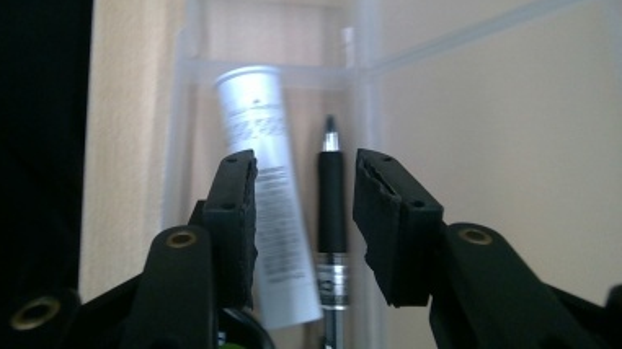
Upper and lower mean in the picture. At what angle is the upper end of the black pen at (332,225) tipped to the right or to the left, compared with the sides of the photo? 1° left
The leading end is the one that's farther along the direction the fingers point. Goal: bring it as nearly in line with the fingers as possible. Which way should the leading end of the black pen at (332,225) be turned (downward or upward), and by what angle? turn it 66° down
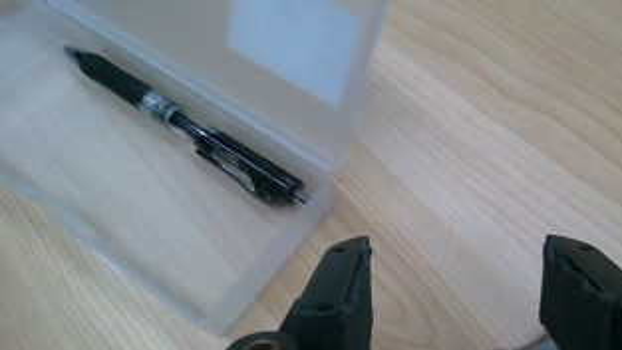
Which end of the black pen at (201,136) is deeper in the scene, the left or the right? left
